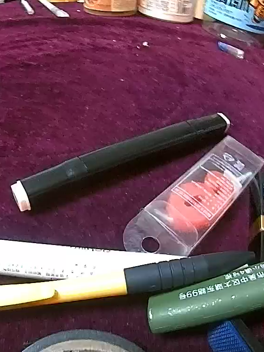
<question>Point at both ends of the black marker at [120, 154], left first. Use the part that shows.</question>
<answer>[13, 195] and [228, 118]</answer>
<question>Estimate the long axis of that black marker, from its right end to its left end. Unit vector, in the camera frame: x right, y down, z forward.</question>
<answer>(-0.82, 0.33, -0.46)</answer>
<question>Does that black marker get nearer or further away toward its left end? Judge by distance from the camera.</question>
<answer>Nearer</answer>
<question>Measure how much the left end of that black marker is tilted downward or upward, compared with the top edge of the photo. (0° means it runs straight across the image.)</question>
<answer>Down by 20°</answer>
